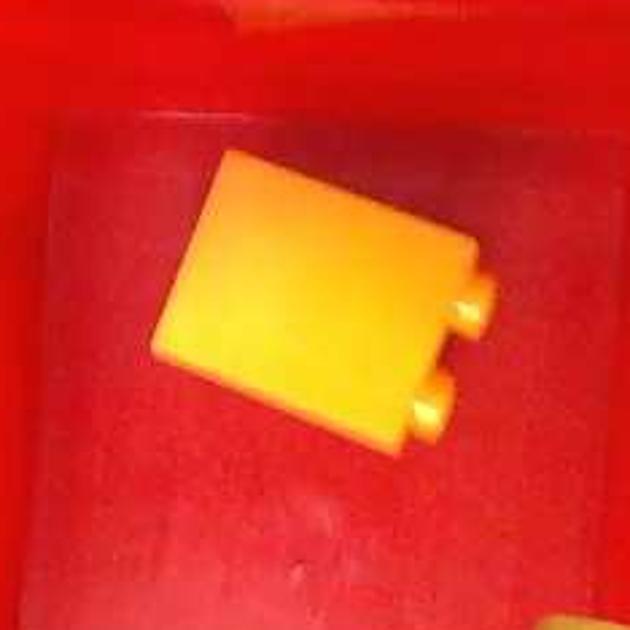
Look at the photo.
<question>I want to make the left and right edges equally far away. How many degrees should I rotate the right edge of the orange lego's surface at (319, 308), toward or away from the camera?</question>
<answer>Turn it away from the camera by 3°.</answer>
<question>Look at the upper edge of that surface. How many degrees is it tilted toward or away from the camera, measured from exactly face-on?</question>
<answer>Toward by 3°.</answer>
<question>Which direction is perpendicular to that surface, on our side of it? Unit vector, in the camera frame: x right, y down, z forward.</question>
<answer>x=-0.06, y=0.06, z=-1.00</answer>
